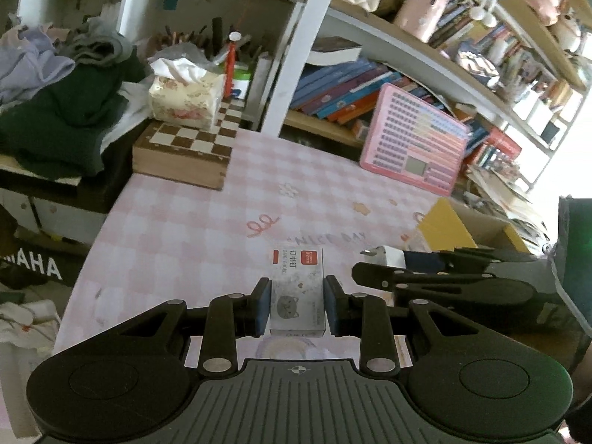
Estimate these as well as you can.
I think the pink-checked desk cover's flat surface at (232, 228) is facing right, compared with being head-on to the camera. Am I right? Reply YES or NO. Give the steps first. Normal (right, down, forward): [0.34, -0.70, -0.63]
Result: YES
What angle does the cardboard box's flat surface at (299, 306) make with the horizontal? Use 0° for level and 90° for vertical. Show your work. Normal (right, down, forward): [0.01, -0.63, -0.78]
Up: [0.34, -0.70, -0.63]
Result: 21 degrees
